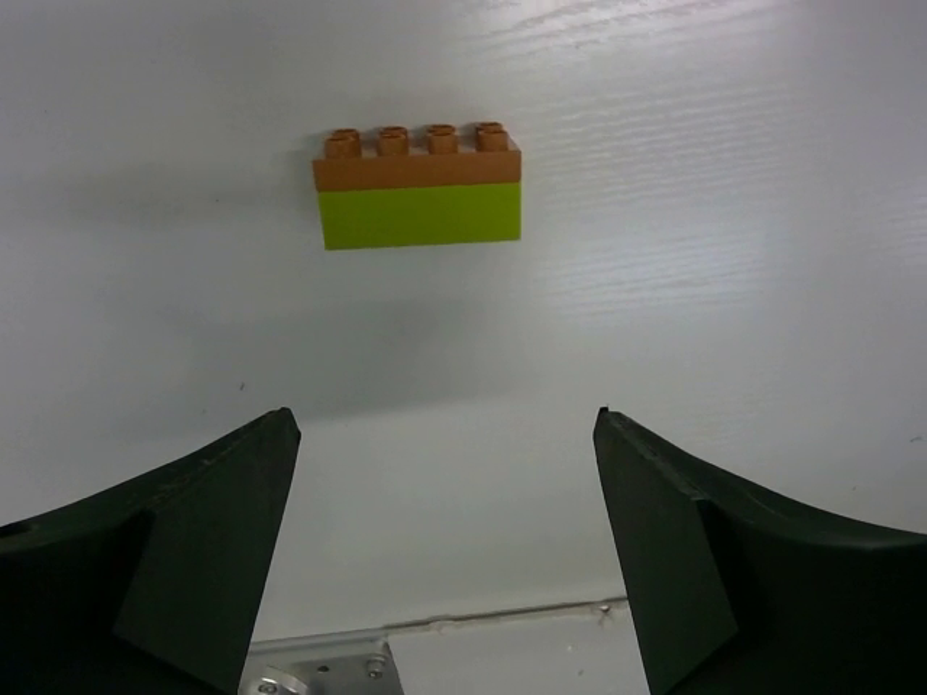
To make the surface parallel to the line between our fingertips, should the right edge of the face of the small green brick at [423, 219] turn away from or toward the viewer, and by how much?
turn it 4 degrees toward the viewer
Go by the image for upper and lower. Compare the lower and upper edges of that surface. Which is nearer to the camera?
upper
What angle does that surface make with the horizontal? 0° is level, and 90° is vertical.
2 degrees
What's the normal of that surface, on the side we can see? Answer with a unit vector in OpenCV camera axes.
x=0.07, y=0.51, z=-0.86
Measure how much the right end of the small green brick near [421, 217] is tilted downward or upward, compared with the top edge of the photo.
3 degrees up
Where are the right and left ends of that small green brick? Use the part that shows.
[520, 211] and [321, 223]
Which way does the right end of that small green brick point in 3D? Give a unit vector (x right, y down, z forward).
x=1.00, y=-0.07, z=0.04
